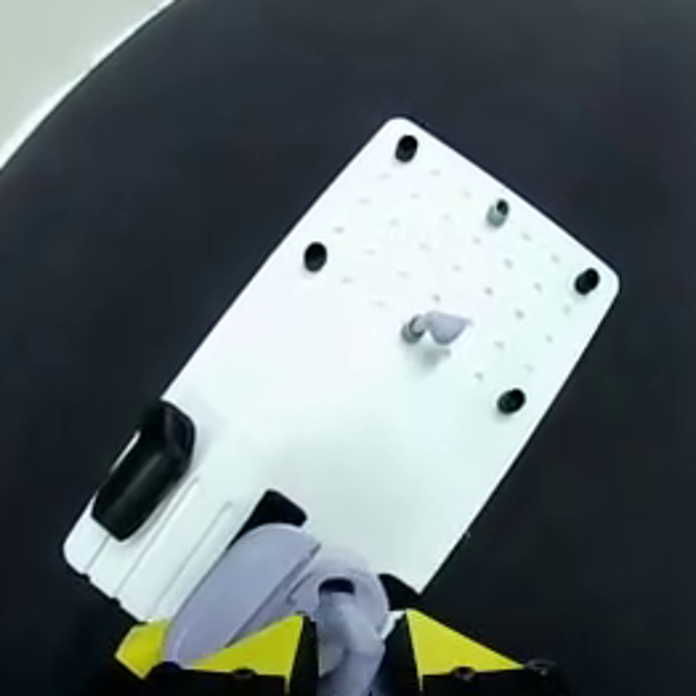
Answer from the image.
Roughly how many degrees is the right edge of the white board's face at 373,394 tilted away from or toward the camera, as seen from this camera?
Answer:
away from the camera by 5 deg
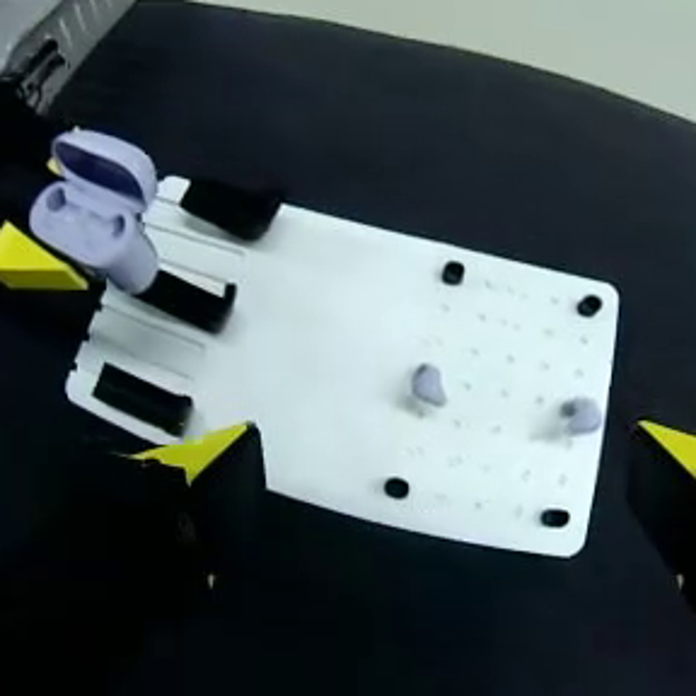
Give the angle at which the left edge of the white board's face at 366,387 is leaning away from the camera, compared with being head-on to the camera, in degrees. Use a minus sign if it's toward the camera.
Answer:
3
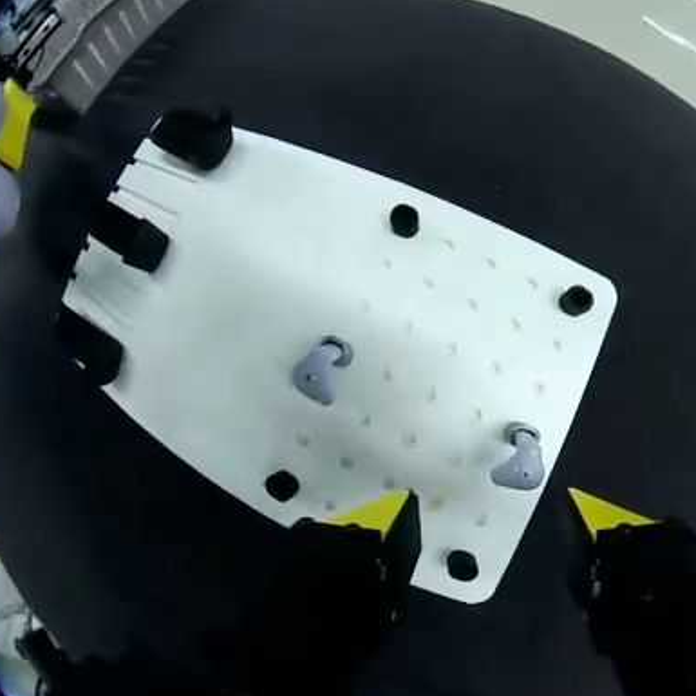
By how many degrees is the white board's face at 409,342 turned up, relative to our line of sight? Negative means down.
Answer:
8
